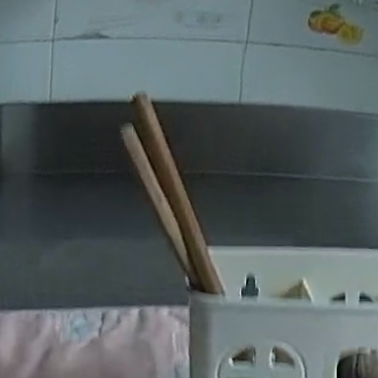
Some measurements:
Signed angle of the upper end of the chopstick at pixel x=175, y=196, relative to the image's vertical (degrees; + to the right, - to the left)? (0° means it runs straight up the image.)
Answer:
-21
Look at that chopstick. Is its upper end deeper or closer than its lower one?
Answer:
Closer
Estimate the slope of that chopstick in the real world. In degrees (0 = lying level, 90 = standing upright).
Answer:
68°
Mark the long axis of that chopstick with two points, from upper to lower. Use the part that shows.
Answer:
x=137, y=94 and x=216, y=297
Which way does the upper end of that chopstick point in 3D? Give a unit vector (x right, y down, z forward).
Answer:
(-0.34, -0.87, -0.37)
